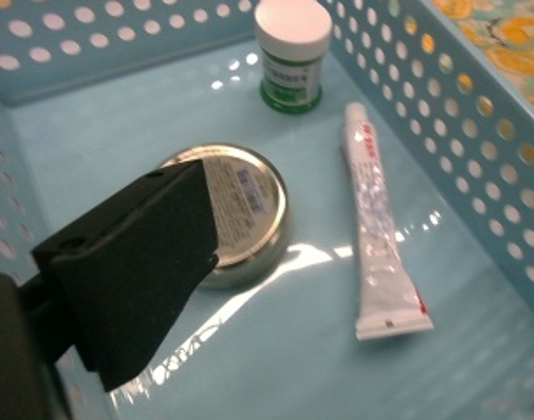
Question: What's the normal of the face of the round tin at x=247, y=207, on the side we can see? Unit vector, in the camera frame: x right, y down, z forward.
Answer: x=-0.10, y=-0.42, z=-0.90

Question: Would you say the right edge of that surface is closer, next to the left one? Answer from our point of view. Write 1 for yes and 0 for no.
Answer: 1

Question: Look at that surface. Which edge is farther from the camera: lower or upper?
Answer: Upper.

